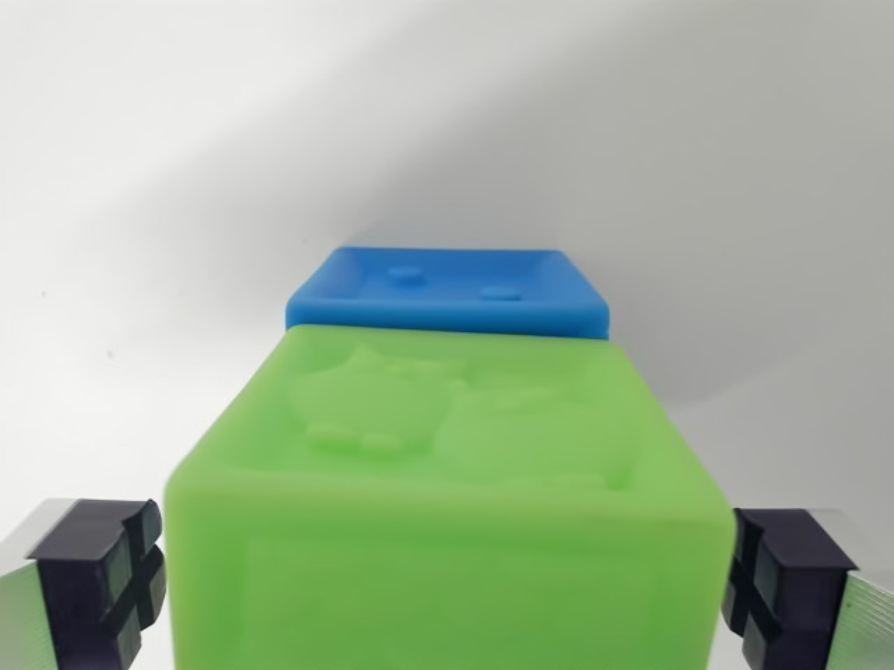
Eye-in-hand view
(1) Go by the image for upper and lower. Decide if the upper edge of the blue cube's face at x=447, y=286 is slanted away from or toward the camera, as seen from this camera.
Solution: away
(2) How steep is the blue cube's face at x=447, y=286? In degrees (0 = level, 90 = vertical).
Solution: 90 degrees
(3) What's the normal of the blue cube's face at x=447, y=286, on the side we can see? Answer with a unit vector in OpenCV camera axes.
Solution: [0.02, -0.96, -0.29]
